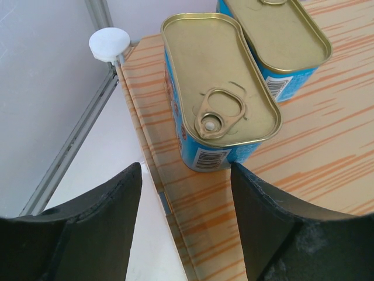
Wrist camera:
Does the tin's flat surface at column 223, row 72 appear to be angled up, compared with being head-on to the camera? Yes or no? yes
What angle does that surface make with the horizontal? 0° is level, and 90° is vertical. 2°
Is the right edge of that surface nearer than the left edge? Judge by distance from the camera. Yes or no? no
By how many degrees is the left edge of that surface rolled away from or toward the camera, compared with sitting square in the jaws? 5° toward
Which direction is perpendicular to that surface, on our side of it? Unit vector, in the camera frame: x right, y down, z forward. (0.08, -0.41, -0.91)
